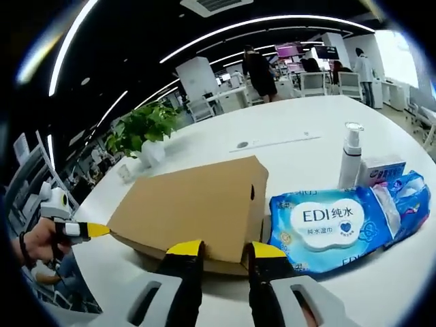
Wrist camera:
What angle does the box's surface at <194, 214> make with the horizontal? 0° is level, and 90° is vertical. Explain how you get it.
Normal (right, down, forward): x=-0.38, y=-0.77, z=-0.52
Up: x=-0.37, y=-0.80, z=-0.47
Result: 3°
